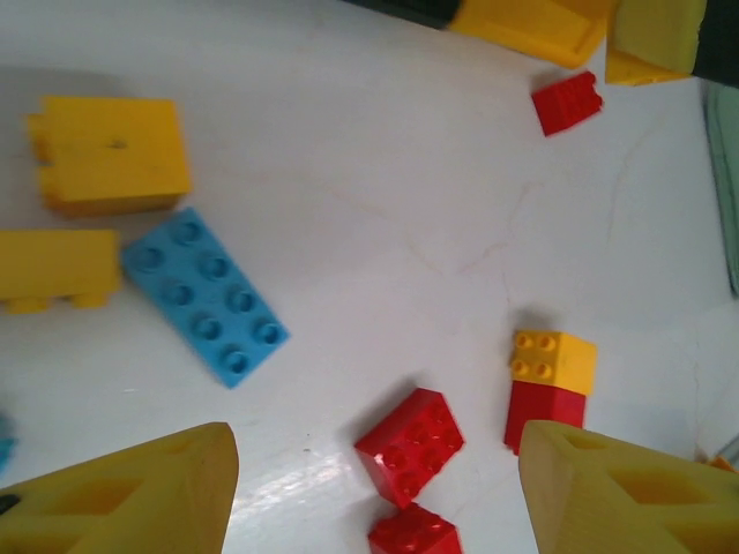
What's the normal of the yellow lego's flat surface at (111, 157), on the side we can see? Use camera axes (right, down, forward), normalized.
[0.54, -0.06, -0.84]
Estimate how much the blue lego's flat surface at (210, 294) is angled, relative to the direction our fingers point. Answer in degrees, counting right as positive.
38
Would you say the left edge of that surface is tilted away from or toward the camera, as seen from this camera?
Toward.
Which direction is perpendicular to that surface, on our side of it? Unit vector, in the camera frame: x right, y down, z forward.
[0.55, -0.06, -0.83]
